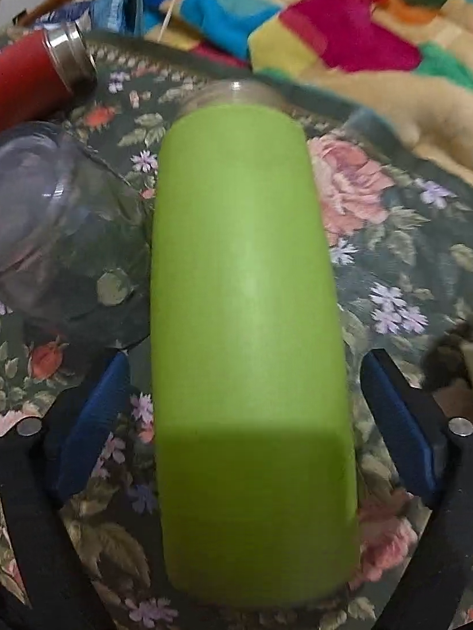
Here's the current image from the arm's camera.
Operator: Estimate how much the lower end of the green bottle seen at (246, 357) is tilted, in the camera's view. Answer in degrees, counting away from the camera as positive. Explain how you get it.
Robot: Ends: lower (264, 609); upper (229, 98)
Axis, upper to lower (right, down, forward): (0.06, 0.97, -0.23)
Result: -11
